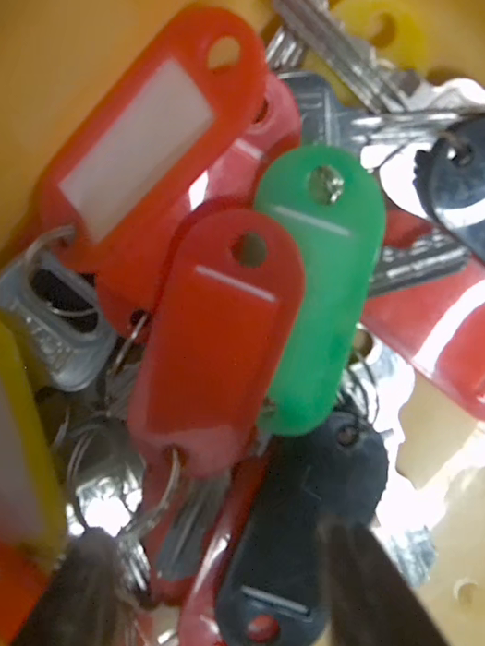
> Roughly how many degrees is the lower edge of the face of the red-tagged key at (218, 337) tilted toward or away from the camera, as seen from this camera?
away by 21°
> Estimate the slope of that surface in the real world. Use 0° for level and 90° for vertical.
6°
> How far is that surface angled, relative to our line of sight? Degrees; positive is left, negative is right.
6
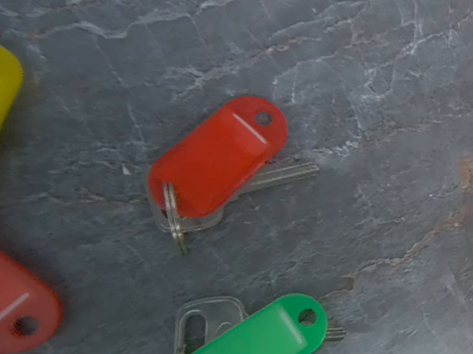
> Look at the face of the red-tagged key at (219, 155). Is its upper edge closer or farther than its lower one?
farther
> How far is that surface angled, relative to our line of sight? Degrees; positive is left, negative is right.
6
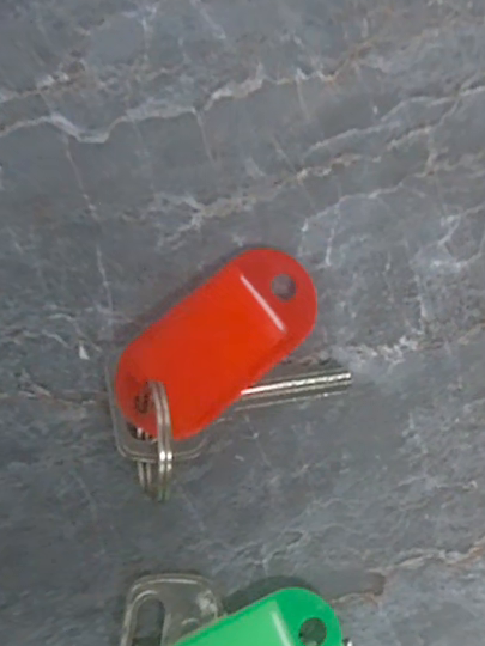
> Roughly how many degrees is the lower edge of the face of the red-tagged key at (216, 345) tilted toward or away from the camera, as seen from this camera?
toward by 13°
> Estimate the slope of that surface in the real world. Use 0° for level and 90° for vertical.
3°
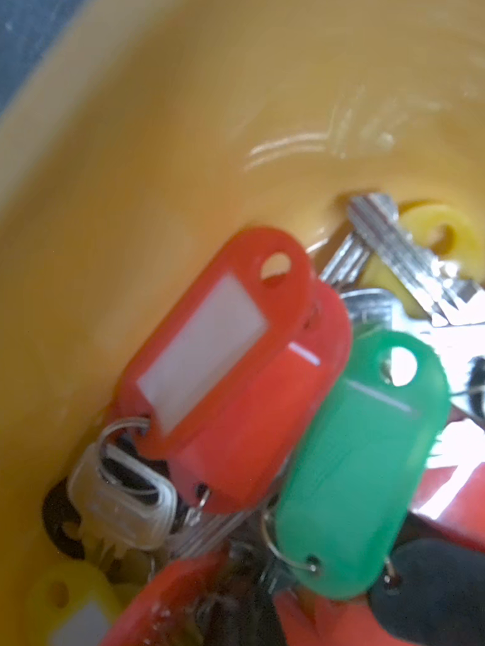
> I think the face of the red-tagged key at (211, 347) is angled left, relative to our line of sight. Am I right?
yes
